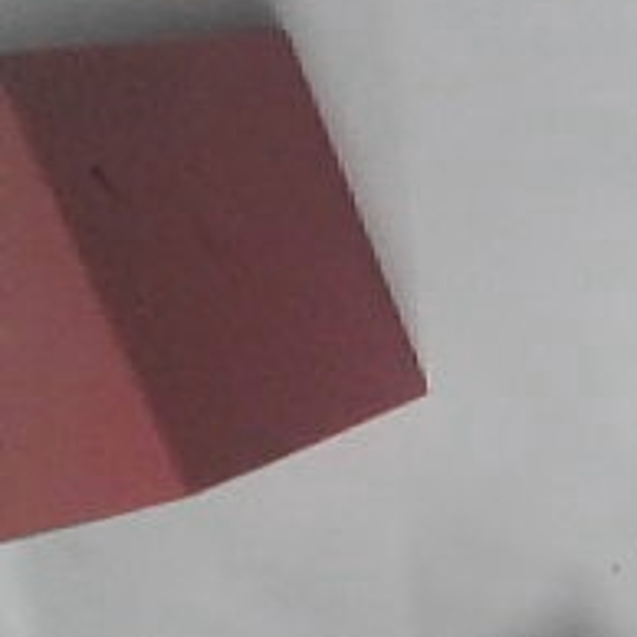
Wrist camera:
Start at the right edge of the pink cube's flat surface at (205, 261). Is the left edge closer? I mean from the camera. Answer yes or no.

yes

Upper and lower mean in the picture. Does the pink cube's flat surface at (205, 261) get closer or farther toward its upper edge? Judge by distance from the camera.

farther

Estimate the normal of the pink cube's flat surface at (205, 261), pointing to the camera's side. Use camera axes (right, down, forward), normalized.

[0.75, -0.21, -0.63]

